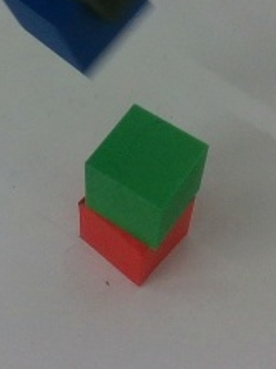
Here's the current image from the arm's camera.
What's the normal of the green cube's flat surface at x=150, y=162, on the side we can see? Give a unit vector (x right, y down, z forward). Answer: (0.09, -0.46, -0.89)
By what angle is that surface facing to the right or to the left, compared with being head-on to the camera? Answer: Right by 7°
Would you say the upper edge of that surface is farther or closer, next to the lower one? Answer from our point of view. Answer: Farther
